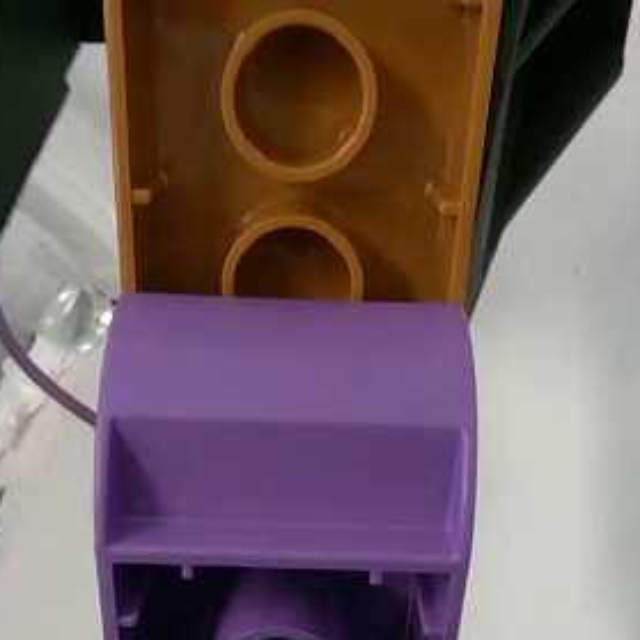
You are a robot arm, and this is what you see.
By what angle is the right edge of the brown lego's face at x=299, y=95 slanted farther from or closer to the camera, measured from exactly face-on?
closer by 4°

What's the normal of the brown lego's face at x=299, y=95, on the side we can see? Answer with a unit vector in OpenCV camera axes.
(-0.05, 0.24, -0.97)

